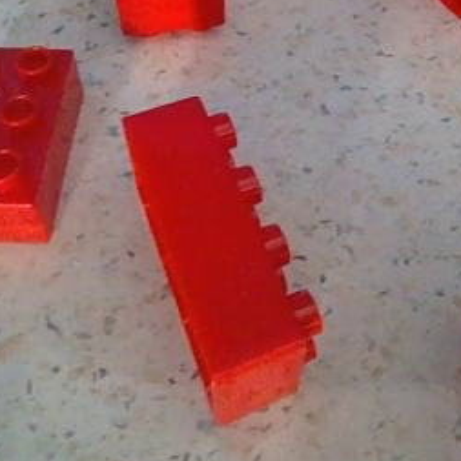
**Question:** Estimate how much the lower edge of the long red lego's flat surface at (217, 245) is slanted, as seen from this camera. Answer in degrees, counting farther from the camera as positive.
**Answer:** -25

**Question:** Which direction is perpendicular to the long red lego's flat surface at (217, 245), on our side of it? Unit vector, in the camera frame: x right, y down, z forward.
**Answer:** [-0.07, -0.44, -0.90]

